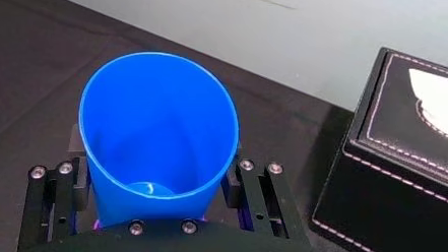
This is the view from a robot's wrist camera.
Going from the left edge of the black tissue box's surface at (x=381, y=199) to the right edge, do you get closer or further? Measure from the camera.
Closer
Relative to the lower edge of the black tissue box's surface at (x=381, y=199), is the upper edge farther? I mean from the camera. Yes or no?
No
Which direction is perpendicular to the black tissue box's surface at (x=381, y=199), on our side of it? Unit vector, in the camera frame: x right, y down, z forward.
[-0.46, 0.60, -0.66]
